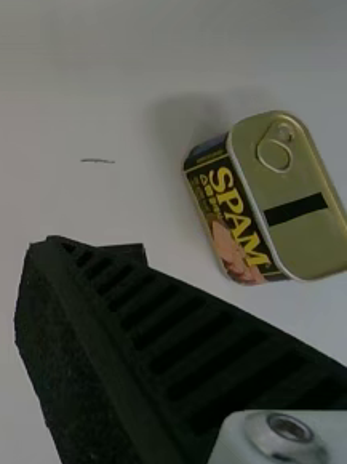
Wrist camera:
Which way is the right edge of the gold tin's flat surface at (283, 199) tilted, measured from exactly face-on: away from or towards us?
Away

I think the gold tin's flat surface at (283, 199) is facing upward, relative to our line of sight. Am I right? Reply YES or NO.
YES

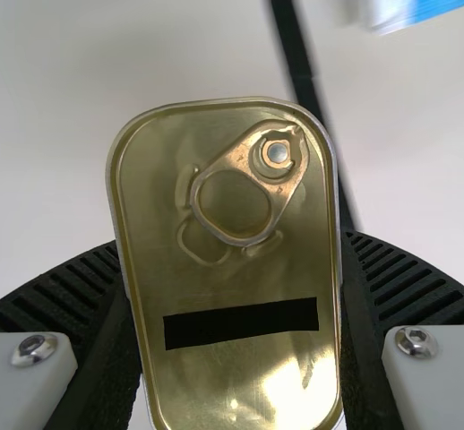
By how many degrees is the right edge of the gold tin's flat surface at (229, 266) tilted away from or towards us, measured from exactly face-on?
1 degree towards

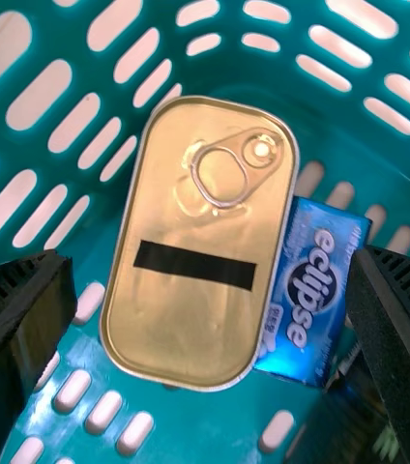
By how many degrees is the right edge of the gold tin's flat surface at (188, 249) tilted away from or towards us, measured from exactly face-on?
4 degrees towards

